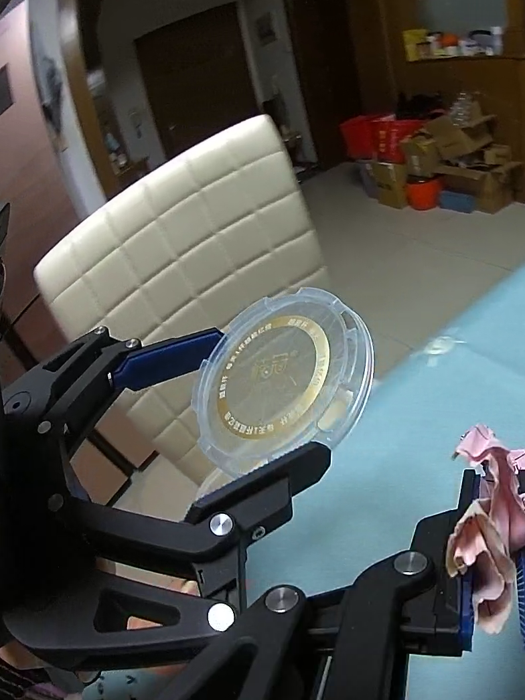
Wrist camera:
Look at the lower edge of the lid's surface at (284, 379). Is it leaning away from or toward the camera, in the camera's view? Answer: Toward the camera
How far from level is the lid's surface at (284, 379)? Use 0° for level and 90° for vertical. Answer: 15°
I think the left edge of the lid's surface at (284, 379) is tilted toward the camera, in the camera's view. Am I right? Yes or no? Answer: No
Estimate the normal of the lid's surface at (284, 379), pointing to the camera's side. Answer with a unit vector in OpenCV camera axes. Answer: [-0.55, -0.49, -0.67]
